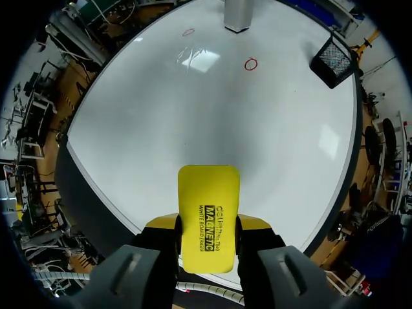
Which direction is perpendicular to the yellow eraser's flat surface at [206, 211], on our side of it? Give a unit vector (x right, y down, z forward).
[-0.03, -0.19, -0.98]
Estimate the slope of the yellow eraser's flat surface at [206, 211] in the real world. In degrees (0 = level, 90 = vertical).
7 degrees
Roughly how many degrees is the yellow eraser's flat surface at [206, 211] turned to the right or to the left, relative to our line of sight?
1 degree left
